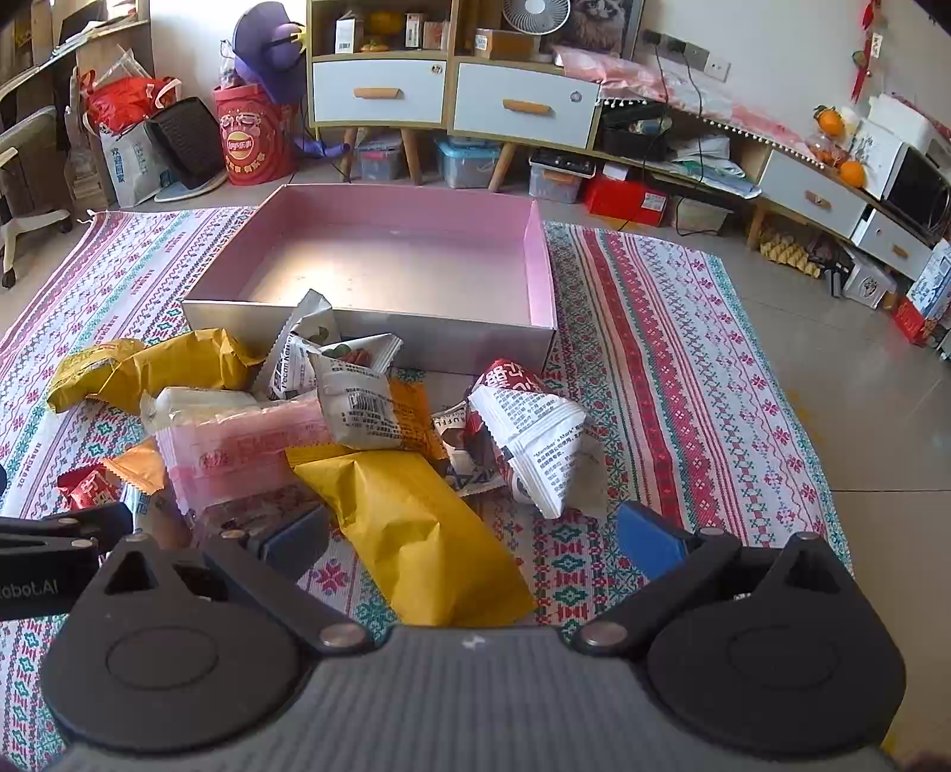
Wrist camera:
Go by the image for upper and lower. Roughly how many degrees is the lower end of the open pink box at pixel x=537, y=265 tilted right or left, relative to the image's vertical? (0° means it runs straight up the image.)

5° right

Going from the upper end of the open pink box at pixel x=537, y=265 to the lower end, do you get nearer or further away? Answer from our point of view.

nearer

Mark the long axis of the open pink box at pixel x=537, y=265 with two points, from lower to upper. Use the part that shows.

x=542, y=330 and x=530, y=201

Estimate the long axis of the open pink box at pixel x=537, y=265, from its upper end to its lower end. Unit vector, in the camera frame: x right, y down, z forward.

[-0.05, 0.78, -0.63]

